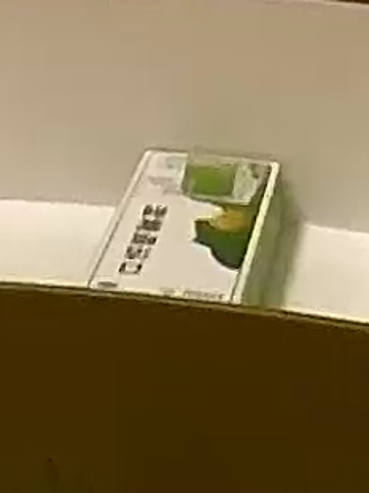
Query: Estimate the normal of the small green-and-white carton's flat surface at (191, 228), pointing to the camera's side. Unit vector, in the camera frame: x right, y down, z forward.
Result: (-0.03, -0.85, -0.53)
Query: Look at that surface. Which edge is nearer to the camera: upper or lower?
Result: the lower edge
